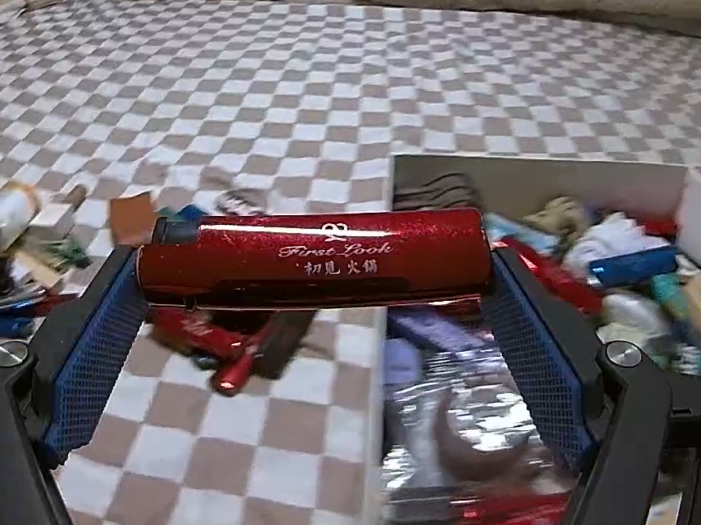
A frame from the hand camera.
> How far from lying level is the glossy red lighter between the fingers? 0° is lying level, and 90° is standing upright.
0 deg
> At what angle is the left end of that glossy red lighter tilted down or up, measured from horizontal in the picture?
2 deg down
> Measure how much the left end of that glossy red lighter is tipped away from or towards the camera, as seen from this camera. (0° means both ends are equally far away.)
2 deg towards
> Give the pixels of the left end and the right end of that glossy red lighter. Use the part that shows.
column 137, row 265 and column 489, row 251
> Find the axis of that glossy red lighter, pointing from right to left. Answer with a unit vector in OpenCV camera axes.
(-0.99, 0.05, -0.11)
